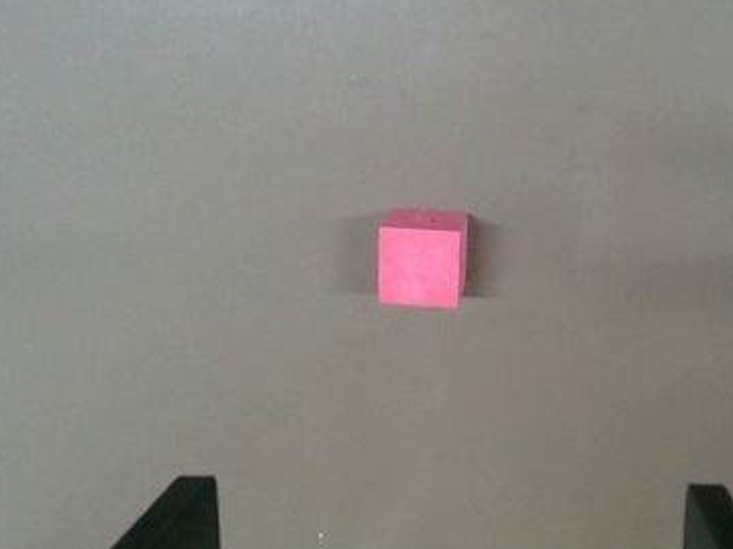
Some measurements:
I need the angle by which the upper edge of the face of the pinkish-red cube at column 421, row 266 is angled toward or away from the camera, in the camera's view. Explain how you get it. Normal (right, down, forward): (-0.25, 0.25, -0.94)
Result: toward the camera by 14 deg
